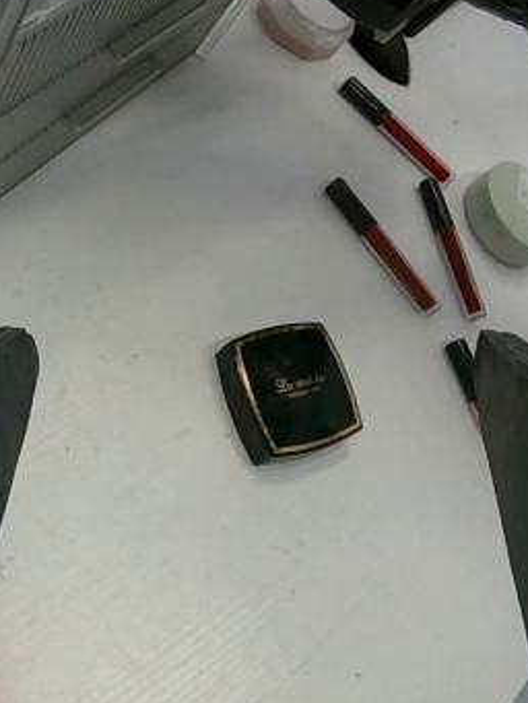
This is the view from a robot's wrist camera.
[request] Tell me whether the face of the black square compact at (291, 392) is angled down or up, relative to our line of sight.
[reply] Up
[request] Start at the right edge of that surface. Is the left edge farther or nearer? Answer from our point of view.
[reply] Nearer
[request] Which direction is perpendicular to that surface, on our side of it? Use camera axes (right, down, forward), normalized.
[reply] x=0.49, y=-0.35, z=-0.80
